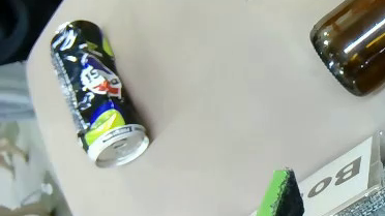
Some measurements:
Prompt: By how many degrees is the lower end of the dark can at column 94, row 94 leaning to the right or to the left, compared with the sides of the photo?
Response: To the right by 22°.

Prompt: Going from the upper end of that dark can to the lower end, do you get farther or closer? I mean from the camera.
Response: Closer.

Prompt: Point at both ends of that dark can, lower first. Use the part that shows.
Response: column 126, row 164 and column 68, row 21

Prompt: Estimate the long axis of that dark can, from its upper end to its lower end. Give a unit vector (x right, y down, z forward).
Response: x=0.47, y=0.81, z=-0.34

